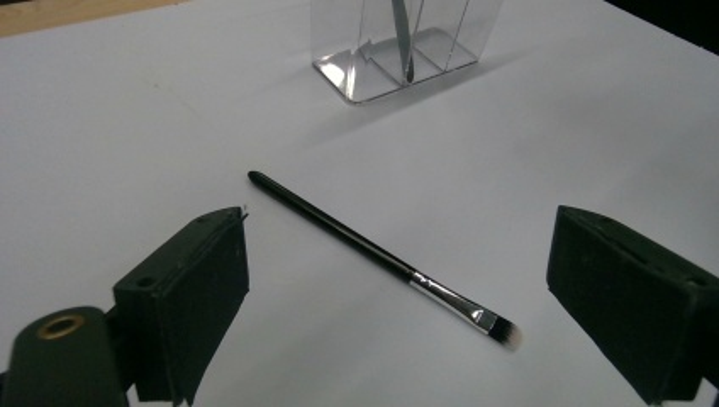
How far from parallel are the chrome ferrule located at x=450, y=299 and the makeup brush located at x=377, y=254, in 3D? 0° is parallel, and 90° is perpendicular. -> 1 deg
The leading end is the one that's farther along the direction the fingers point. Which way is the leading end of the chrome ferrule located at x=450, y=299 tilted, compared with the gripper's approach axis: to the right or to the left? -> left
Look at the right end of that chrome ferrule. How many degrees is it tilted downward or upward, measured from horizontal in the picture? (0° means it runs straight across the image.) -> down by 31 deg
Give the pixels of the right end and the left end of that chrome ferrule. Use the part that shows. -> x=493, y=325 and x=410, y=275
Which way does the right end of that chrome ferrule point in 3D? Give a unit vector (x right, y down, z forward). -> (0.84, 0.48, -0.25)
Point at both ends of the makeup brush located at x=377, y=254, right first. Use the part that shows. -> x=520, y=342 and x=248, y=173
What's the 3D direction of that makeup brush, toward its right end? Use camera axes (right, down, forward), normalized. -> (0.83, 0.49, -0.24)
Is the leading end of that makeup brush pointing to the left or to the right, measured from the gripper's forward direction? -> left
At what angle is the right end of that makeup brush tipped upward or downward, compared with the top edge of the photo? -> down by 32 deg
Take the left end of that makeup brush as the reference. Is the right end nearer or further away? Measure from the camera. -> nearer
